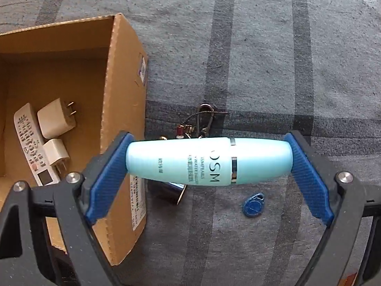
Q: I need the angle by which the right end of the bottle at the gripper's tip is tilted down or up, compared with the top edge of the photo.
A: 0°
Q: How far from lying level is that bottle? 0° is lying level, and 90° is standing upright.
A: 1°
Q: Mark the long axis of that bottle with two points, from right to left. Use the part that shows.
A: [292, 157] and [125, 159]
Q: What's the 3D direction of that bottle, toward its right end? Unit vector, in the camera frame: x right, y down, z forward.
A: [1.00, 0.01, -0.09]
